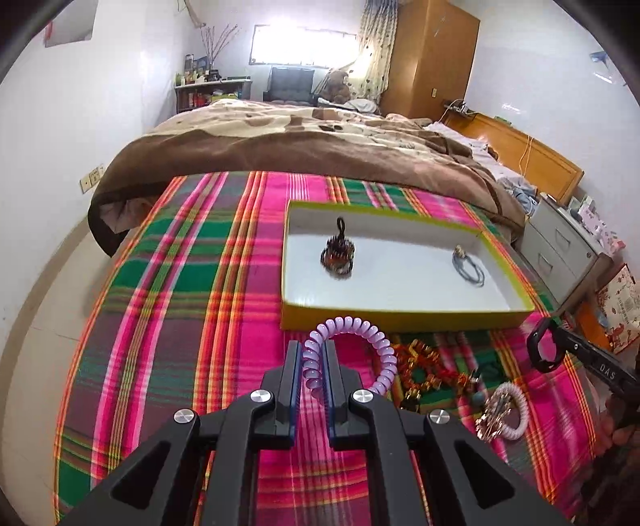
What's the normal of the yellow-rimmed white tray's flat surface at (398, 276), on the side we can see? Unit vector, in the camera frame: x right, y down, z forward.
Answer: (0.14, -0.73, -0.67)
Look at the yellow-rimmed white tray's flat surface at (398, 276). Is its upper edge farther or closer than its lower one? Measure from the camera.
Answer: farther
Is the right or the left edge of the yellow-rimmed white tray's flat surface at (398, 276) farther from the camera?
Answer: right
